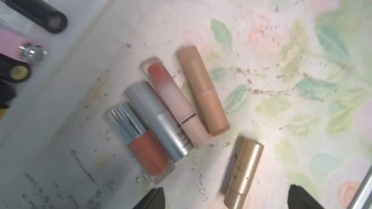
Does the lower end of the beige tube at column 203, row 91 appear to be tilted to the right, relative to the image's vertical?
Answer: yep
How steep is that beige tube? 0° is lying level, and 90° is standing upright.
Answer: 4°
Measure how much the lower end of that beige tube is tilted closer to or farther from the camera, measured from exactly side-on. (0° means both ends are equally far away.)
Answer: closer by 8°
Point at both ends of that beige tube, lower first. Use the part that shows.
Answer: column 221, row 133 and column 185, row 48
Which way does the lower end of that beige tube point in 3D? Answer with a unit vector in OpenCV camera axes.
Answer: [0.40, 0.91, -0.11]
